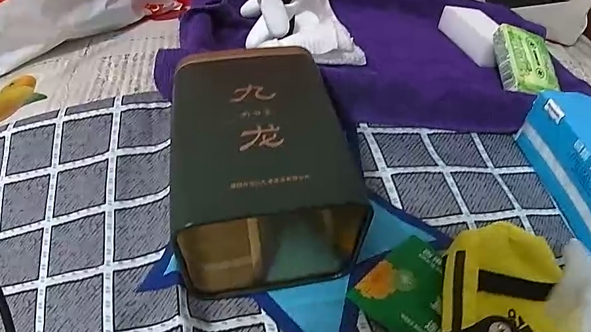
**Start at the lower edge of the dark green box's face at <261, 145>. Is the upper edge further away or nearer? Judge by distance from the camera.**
Further away.

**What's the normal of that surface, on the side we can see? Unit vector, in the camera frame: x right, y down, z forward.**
x=0.05, y=-0.69, z=-0.72

